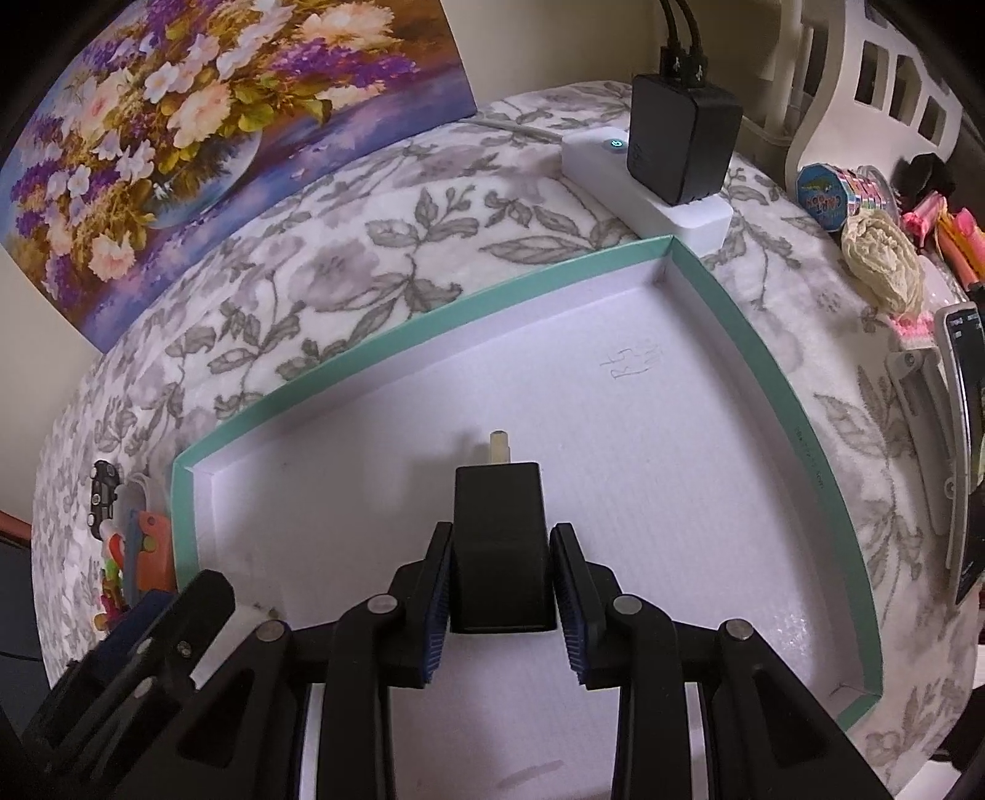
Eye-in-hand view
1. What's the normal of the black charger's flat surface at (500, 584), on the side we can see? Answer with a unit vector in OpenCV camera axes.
x=-0.10, y=-0.41, z=-0.91
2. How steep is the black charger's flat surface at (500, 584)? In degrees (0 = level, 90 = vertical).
5 degrees.
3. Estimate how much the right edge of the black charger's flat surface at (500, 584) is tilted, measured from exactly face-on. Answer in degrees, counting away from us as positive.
-4
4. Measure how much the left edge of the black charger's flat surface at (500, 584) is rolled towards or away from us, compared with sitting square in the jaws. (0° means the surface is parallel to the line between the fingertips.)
Away from us by 5 degrees.
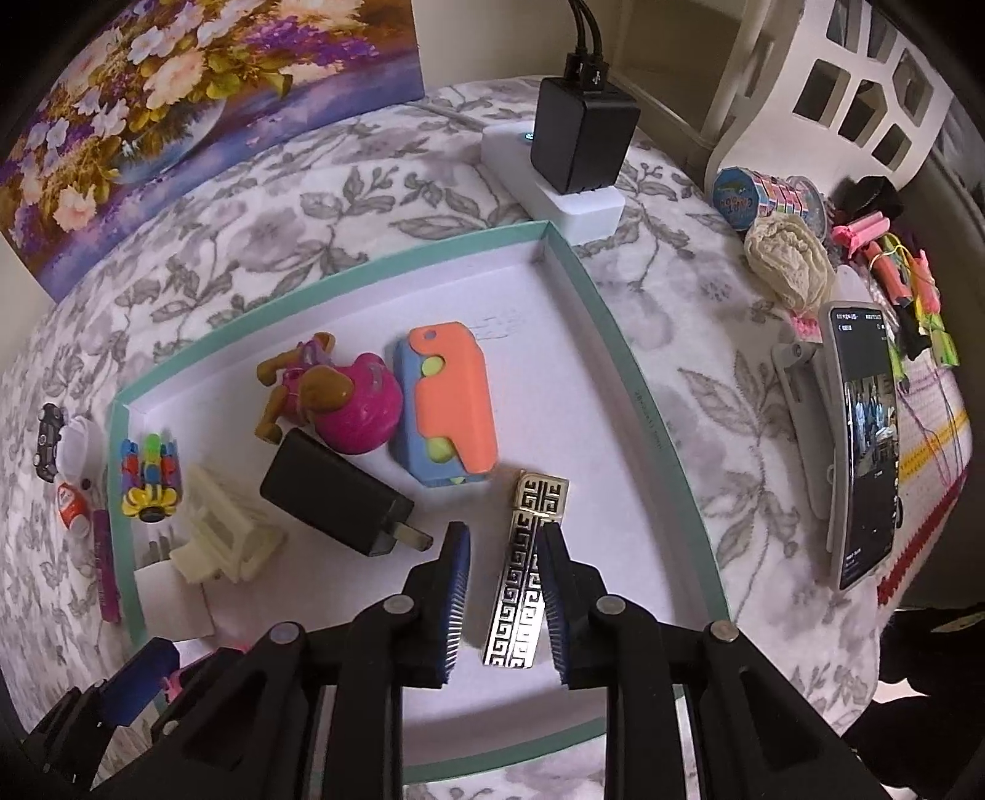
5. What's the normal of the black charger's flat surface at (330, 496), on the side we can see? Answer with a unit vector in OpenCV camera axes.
x=0.09, y=-0.33, z=-0.94
